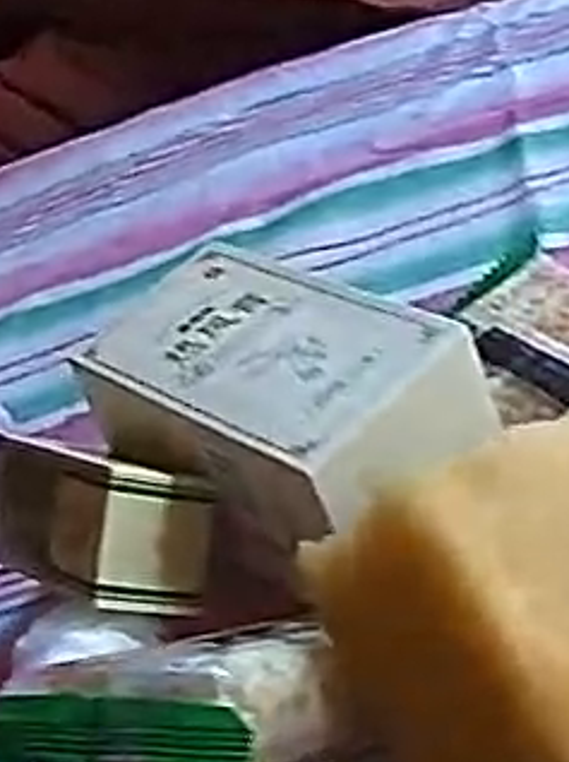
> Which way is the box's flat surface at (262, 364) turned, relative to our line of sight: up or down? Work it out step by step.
Normal (right, down, forward): [-0.37, -0.73, -0.57]
Result: Up.
